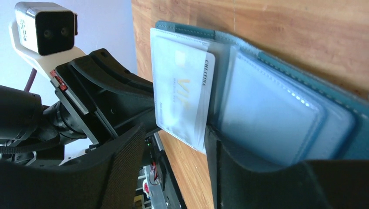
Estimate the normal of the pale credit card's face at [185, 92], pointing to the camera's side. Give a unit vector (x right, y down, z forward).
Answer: x=-0.67, y=0.39, z=-0.63
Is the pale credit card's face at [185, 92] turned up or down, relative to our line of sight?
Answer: down
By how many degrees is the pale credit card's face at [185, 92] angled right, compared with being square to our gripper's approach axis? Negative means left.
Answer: -44
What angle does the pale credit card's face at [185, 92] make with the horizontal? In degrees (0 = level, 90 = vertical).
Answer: 28°
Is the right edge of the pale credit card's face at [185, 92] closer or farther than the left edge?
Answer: closer
